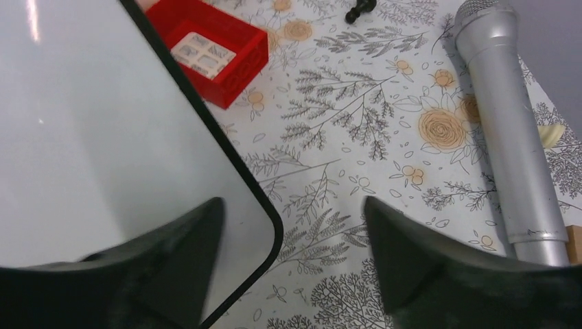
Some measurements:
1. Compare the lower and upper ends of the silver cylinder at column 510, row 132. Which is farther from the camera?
upper
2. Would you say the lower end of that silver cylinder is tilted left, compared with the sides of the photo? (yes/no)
no
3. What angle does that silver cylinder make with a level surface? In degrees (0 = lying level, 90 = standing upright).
4 degrees
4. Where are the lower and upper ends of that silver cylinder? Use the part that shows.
column 545, row 265 and column 477, row 4
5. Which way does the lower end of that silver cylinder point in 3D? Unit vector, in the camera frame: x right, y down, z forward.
[-0.03, 0.93, -0.37]
